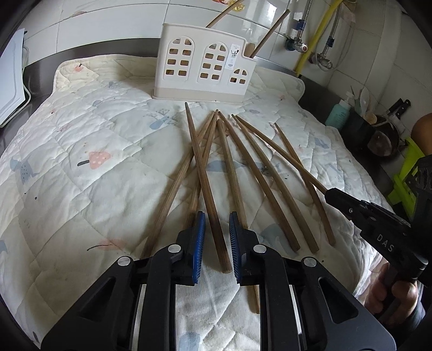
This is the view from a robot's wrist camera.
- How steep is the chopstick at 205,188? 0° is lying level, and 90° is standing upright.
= 0°.
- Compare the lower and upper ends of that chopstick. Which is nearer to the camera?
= Lower.
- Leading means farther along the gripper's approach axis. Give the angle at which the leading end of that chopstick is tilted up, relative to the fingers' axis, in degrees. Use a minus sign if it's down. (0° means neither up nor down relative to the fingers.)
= 34
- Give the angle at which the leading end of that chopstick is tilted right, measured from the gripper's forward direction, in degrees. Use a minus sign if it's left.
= -16
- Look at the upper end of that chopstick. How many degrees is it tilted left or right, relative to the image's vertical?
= 14° left.
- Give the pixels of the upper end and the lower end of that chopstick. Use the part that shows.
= 186,102 and 228,272
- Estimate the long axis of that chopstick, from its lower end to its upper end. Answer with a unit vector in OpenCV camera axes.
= [-0.23, -0.74, 0.63]
